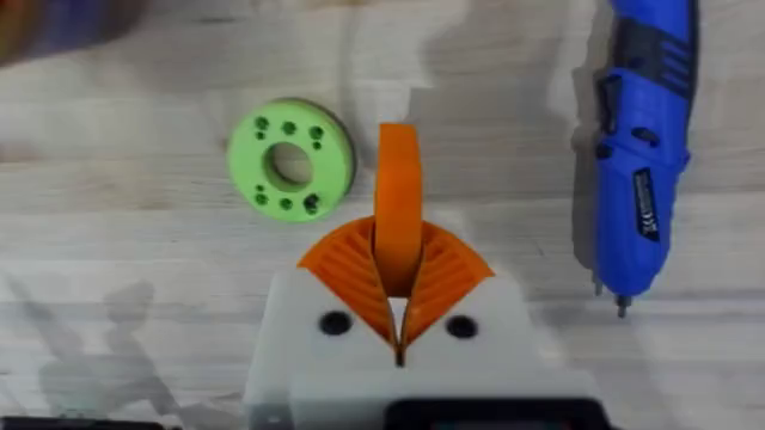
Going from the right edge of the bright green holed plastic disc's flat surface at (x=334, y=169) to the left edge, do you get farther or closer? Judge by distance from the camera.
Farther.

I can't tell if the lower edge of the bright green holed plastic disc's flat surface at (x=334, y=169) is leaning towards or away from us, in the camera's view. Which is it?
Away.

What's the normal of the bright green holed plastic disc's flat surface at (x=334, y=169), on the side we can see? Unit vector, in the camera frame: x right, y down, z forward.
x=-0.12, y=0.42, z=-0.90

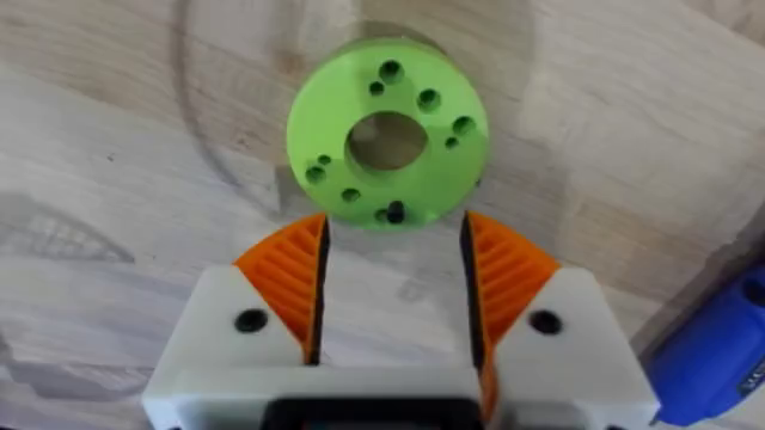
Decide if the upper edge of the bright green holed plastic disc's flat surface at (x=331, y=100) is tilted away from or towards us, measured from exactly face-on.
Towards.

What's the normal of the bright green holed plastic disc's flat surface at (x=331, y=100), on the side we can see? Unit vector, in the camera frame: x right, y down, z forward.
x=-0.01, y=0.56, z=-0.83

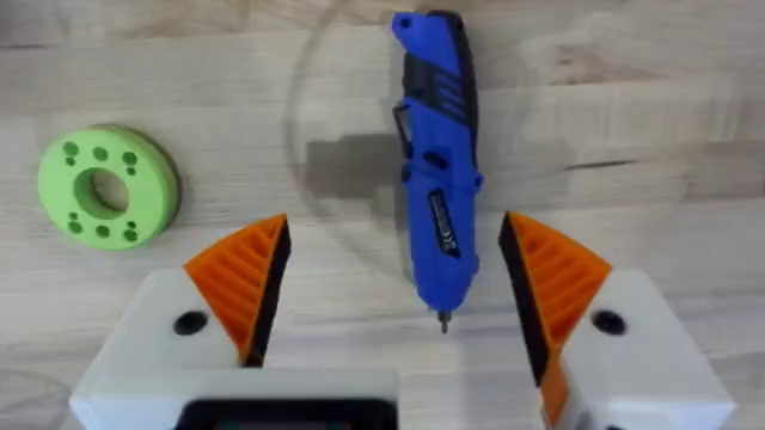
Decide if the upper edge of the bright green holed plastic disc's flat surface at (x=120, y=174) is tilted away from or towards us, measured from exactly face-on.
Towards.

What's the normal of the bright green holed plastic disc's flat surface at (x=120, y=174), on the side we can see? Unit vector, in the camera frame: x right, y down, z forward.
x=0.01, y=0.33, z=-0.94

